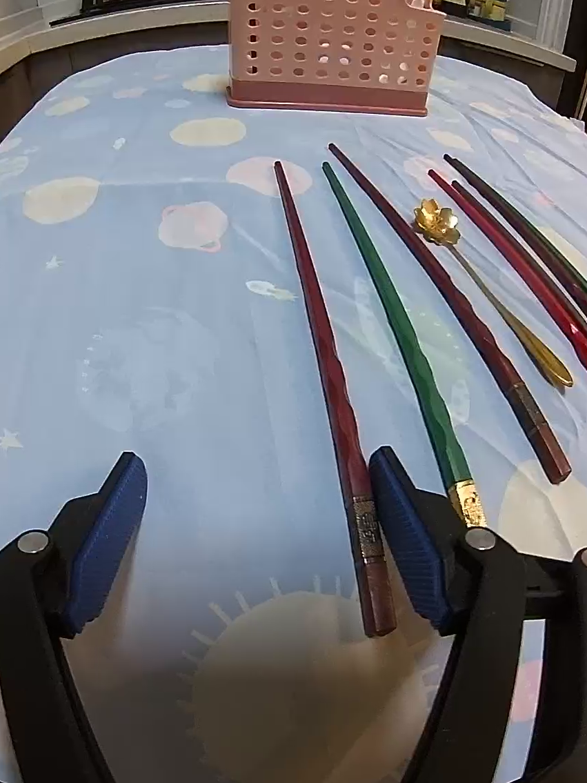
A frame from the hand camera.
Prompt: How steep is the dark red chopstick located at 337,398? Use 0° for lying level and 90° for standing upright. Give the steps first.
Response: Ends: upper 275,161; lower 382,635
Axis, lower to upper (right, down, forward): (-0.14, -0.84, 0.53)
Up: (0.08, -0.54, -0.84)
Result: 0 deg.

